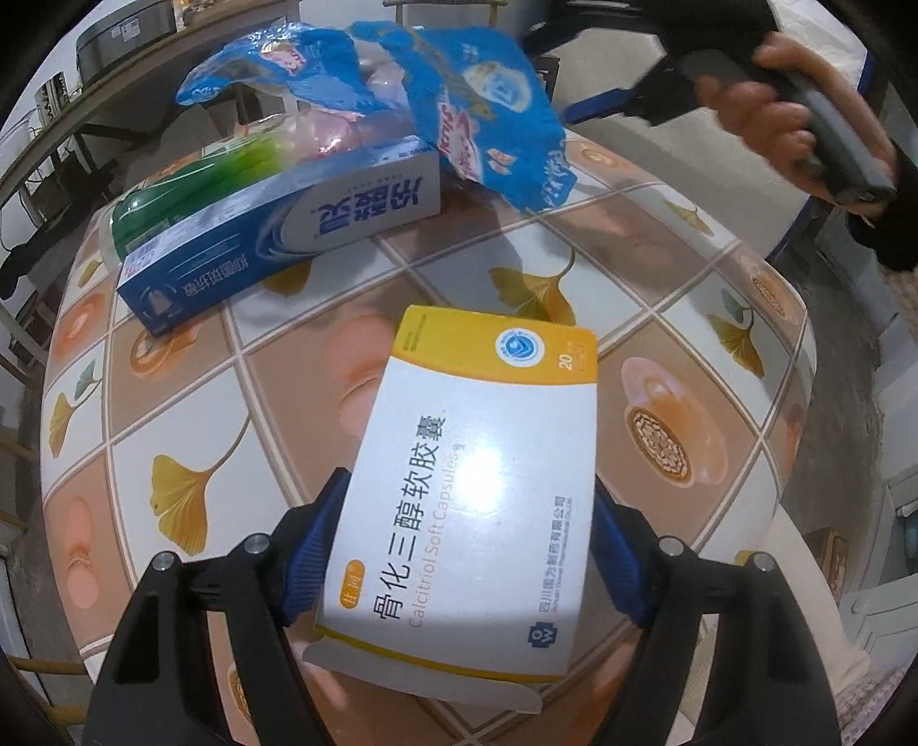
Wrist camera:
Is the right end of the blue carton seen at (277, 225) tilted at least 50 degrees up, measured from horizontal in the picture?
Nope
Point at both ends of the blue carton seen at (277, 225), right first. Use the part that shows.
(441, 166) and (130, 317)
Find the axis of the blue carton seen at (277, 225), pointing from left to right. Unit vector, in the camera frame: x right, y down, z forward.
[0.86, -0.44, 0.26]
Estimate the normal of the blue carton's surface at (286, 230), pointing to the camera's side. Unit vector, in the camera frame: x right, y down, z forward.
[0.50, 0.70, -0.52]
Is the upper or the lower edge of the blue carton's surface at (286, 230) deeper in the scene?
Lower
